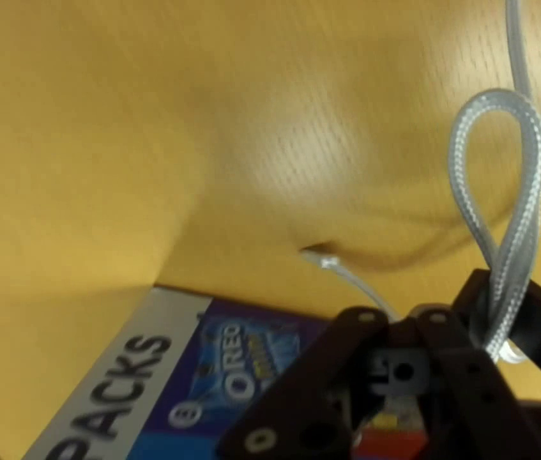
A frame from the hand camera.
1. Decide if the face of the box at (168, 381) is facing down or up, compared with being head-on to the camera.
Up
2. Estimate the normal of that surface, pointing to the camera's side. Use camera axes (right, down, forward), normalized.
(0.15, -0.89, -0.43)
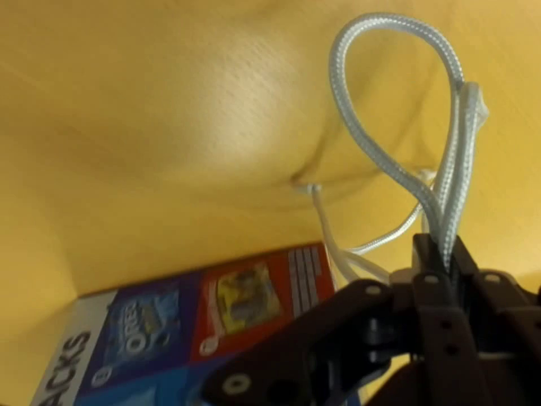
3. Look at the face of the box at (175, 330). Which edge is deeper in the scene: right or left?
Left
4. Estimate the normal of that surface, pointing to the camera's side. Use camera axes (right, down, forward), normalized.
(-0.24, -0.84, -0.49)
